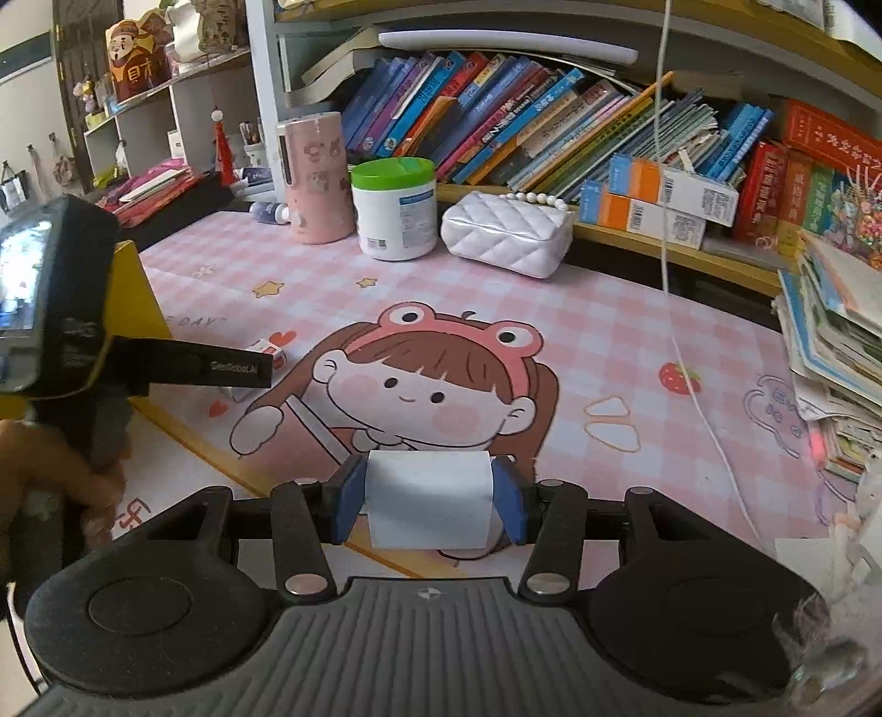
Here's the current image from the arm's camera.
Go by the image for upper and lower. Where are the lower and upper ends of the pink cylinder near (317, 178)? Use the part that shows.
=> (326, 243) and (310, 114)
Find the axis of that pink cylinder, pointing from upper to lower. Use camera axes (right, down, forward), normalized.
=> (0.00, 0.78, 0.63)
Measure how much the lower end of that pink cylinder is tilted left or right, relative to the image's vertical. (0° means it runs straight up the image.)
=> 7 deg right
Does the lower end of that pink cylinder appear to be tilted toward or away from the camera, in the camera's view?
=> away
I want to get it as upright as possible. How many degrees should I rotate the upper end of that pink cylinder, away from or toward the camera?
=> turn it 1 deg toward the camera
